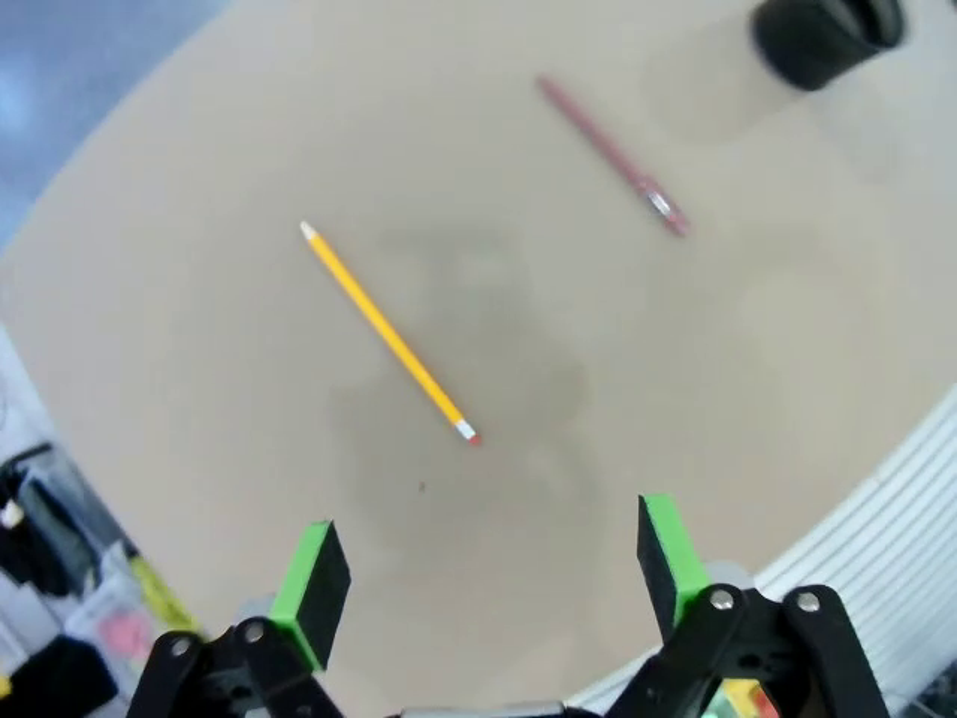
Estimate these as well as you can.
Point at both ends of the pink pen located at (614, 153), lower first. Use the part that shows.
(686, 232) and (538, 79)
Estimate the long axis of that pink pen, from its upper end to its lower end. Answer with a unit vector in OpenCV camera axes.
x=0.70, y=0.71, z=0.07
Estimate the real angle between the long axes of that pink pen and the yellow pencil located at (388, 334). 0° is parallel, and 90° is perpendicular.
6°
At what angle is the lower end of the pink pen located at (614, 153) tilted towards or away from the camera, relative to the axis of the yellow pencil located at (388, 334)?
2° away
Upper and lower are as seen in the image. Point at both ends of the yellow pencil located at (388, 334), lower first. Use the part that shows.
(477, 444) and (301, 222)
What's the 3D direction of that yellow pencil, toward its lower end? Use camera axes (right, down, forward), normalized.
x=0.62, y=0.78, z=0.08
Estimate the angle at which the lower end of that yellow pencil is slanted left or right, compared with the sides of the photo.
38° right
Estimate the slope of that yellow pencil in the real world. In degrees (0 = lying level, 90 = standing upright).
0°
